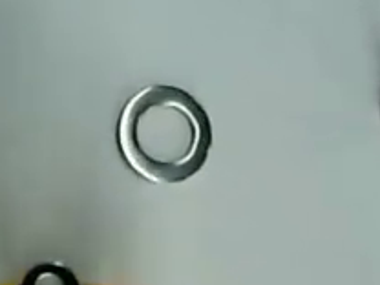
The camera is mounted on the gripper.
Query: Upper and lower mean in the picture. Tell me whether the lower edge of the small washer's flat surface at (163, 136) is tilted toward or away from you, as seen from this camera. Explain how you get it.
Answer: Normal (right, down, forward): [0.31, -0.21, -0.93]
Result: toward
